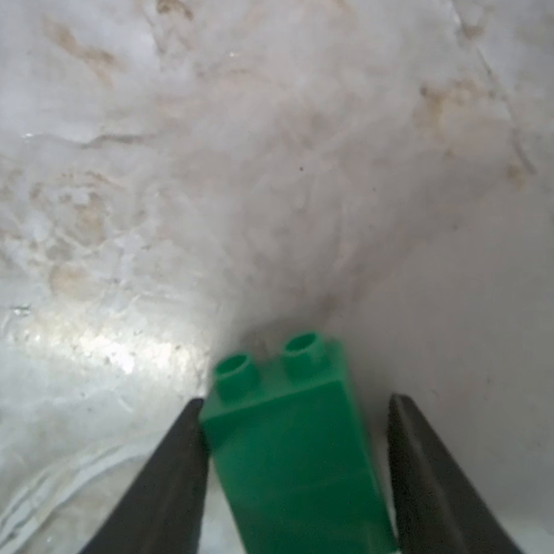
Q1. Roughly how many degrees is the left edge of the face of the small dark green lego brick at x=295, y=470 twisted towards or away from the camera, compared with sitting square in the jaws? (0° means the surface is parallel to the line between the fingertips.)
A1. 4 deg away

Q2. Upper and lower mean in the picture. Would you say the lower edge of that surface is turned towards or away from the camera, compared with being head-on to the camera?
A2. away

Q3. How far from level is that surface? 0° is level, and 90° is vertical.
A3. 2 deg

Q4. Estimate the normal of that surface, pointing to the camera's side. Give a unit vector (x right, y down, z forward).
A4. [-0.12, 0.33, -0.93]

